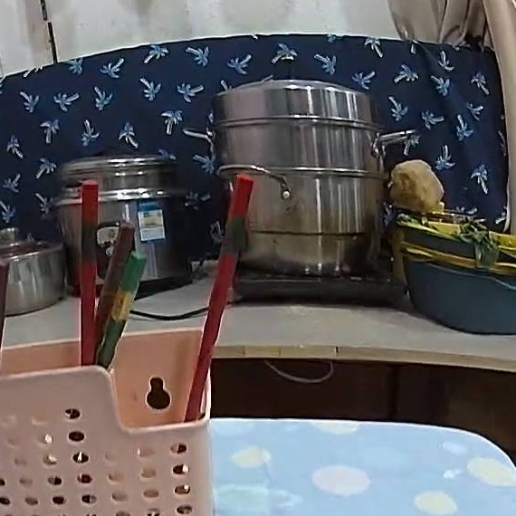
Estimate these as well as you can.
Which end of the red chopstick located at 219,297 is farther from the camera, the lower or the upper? the lower end
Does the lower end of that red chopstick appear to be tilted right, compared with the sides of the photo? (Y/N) N
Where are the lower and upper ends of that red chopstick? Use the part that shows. 189,422 and 246,174
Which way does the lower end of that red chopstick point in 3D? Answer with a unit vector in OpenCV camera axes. x=-0.25, y=0.92, z=0.29
